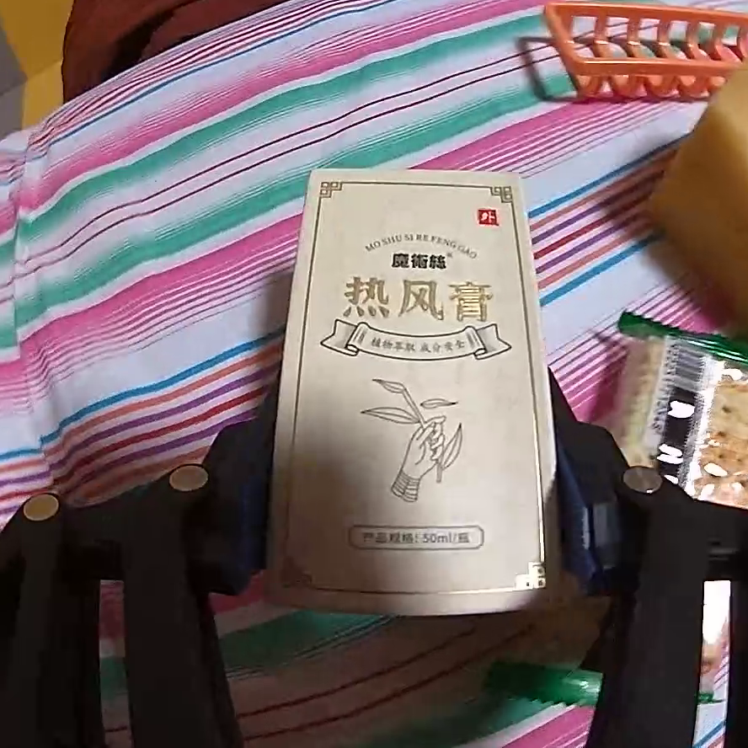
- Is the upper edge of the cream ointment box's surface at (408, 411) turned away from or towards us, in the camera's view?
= Away
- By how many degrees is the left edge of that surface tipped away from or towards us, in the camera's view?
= 0 deg
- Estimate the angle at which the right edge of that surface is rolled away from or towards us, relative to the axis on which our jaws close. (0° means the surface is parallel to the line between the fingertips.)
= 0 deg
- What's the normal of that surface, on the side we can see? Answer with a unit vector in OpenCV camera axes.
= x=-0.06, y=-0.38, z=-0.92
